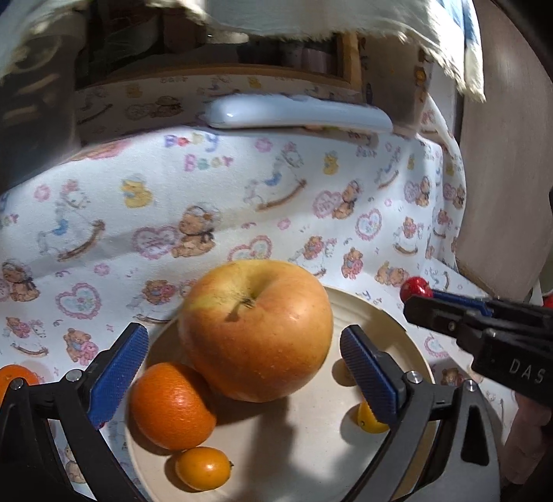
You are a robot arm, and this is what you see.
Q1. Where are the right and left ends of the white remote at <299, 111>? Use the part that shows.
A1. <393, 124> and <204, 114>

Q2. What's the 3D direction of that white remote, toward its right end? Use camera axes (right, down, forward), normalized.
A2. x=0.93, y=-0.17, z=0.32

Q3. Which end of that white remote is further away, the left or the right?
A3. right

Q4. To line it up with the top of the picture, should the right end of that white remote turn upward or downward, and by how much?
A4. turn it 3° up

